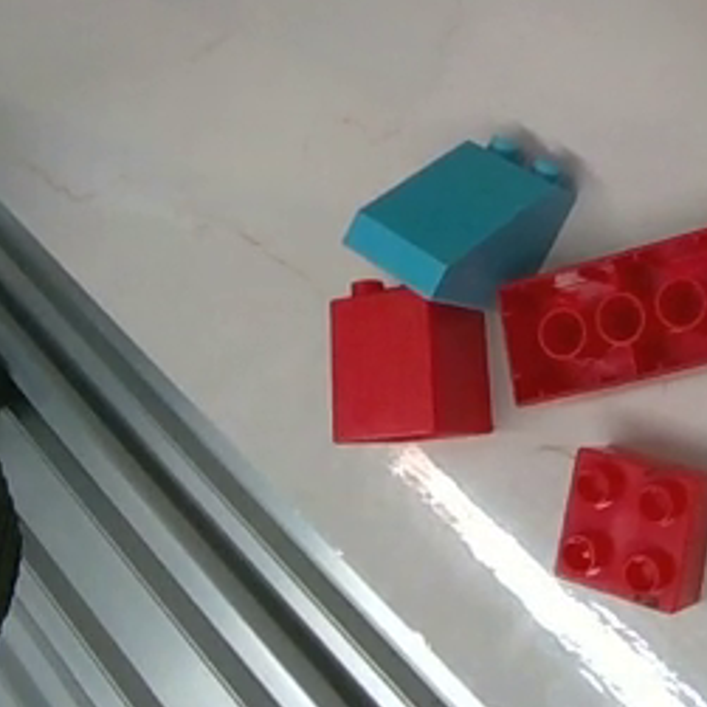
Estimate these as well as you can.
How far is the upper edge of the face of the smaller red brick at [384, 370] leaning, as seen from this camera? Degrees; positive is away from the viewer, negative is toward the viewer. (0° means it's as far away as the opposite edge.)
1
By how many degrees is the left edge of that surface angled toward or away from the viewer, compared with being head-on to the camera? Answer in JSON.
{"direction": "away", "degrees": 33}
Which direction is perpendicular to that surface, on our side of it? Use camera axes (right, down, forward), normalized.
(-0.57, -0.03, -0.82)
